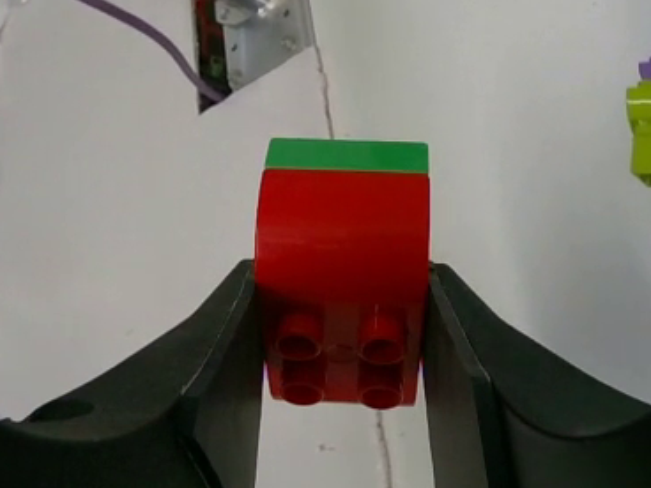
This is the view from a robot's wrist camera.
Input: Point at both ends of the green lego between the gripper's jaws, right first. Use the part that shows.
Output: (427, 158) and (266, 153)
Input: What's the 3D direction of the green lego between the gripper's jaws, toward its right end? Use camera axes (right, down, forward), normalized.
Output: x=1.00, y=0.04, z=-0.06
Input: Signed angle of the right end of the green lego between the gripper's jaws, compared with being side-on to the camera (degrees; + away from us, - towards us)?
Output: -2
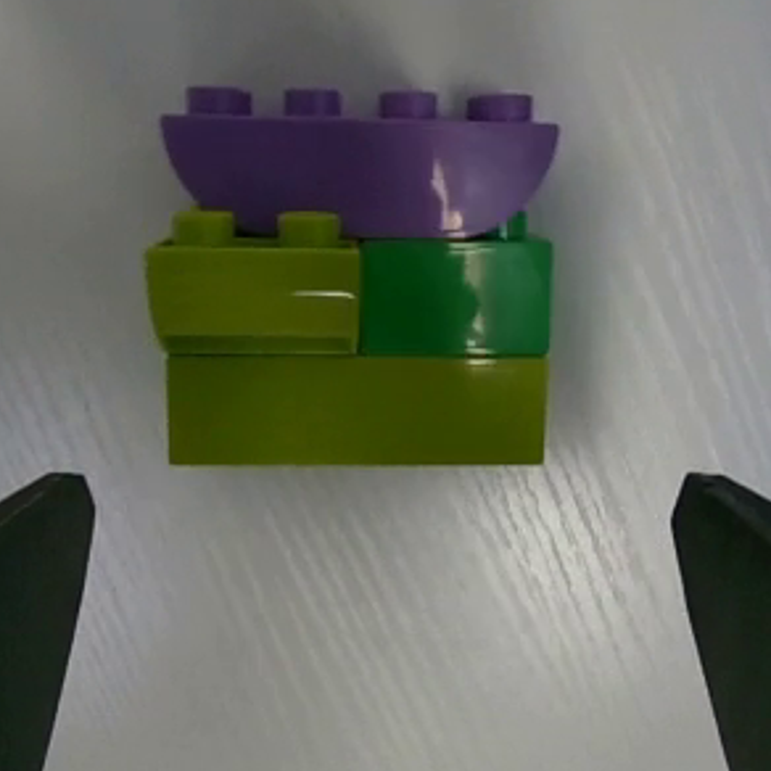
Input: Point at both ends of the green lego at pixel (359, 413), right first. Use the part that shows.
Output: (548, 410) and (167, 416)
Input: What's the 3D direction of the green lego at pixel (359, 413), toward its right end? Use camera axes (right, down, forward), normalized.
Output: x=1.00, y=-0.01, z=0.07
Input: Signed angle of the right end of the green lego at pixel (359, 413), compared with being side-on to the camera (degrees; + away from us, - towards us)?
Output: 2
